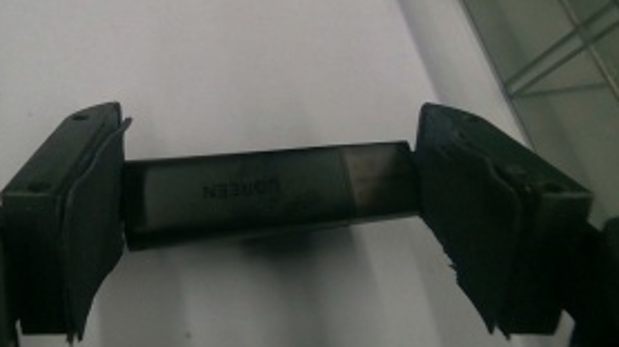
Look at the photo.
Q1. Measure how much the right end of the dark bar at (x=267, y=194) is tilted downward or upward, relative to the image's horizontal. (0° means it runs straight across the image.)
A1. 6 degrees up.

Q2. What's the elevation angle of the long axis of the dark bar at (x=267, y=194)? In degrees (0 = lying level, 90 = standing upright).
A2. 2 degrees.

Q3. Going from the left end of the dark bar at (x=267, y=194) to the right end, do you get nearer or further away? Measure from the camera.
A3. Further away.

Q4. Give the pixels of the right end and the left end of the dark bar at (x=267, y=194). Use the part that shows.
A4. (x=416, y=178) and (x=123, y=210)

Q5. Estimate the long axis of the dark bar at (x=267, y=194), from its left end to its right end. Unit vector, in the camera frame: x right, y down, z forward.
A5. (0.95, -0.11, 0.28)

